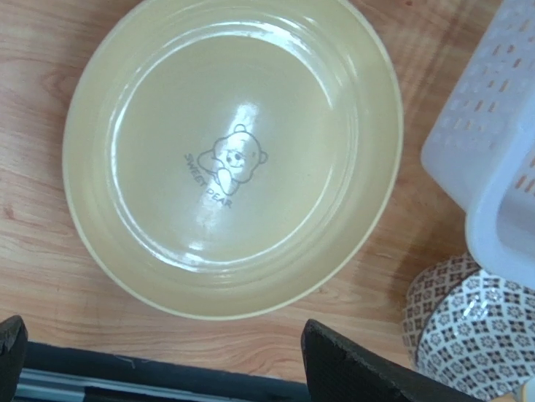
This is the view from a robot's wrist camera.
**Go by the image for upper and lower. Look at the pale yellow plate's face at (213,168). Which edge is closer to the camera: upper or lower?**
the upper edge

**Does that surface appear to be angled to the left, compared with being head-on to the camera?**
no

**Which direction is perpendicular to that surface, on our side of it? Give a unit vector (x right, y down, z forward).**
[0.34, 0.29, -0.90]

